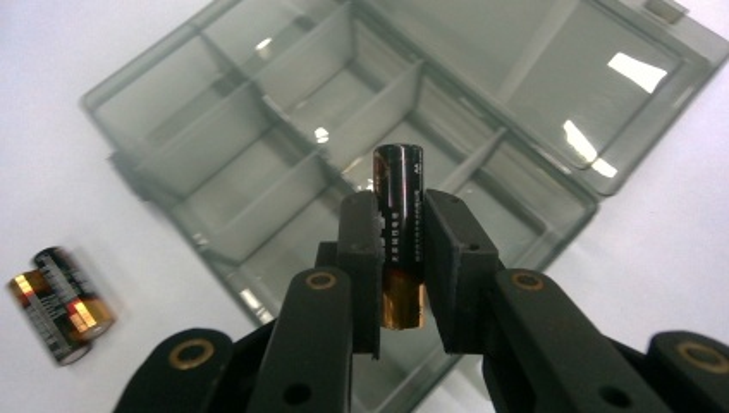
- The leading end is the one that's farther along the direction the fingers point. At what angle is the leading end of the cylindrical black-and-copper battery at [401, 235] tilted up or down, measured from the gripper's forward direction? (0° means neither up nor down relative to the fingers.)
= up by 61°
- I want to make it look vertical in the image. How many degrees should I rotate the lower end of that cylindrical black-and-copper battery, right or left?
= turn it left by 3°
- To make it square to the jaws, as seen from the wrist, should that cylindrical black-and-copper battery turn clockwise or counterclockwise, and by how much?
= turn it clockwise by 3°
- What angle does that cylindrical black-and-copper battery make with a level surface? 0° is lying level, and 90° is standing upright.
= 5°
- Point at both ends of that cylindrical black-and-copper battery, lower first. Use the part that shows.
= [406, 329] and [395, 144]
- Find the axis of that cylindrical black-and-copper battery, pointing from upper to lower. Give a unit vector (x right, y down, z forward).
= (0.04, 0.98, -0.19)
